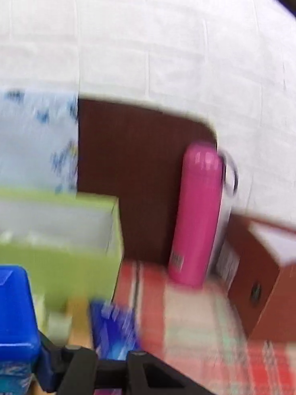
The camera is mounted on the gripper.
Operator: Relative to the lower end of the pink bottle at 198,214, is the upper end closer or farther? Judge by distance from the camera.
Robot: Closer
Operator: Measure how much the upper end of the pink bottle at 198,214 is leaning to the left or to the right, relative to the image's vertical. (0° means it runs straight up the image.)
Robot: Right by 8°
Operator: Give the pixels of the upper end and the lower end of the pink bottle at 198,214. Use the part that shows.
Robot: 204,142 and 184,286
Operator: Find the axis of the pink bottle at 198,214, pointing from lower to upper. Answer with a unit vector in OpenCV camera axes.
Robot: [0.11, -0.98, -0.19]
